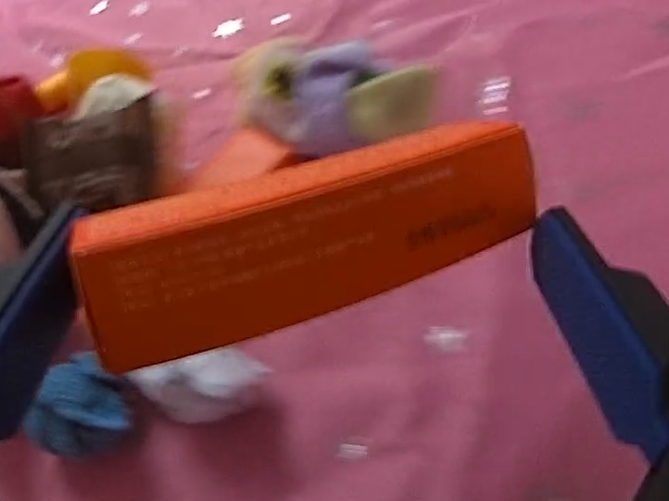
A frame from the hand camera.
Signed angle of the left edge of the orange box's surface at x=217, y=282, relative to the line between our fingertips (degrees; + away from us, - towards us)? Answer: -18
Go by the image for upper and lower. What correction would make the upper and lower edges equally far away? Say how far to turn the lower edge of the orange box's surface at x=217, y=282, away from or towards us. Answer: Turn it towards us by 14 degrees.
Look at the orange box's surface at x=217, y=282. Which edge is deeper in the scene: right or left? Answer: Right.
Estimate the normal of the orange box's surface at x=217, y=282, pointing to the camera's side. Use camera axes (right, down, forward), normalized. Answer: (0.34, 0.18, -0.92)
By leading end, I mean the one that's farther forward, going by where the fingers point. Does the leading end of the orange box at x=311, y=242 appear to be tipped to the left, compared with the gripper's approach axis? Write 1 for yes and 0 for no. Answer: 0
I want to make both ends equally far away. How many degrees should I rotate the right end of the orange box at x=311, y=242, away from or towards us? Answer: Turn it towards us by 20 degrees.
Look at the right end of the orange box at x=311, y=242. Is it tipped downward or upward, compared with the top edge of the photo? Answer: Up.
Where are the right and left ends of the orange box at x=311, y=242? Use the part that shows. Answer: x=535, y=158 and x=81, y=307
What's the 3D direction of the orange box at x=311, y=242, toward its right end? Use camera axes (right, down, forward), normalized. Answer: (0.89, -0.31, 0.32)
